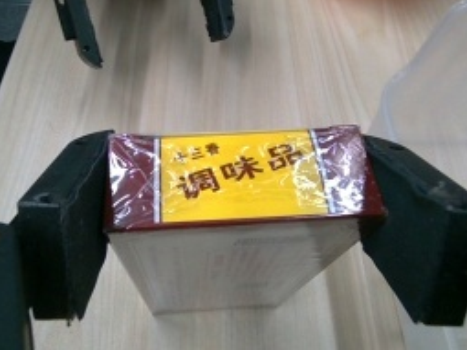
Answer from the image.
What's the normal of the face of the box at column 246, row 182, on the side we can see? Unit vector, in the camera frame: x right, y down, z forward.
x=0.13, y=-0.42, z=-0.90
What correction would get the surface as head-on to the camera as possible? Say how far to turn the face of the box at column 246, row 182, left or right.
Turn it 10° left.
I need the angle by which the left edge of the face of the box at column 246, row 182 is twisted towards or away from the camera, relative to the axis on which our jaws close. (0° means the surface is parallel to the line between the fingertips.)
2° towards.
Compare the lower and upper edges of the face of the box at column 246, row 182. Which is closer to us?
Lower.
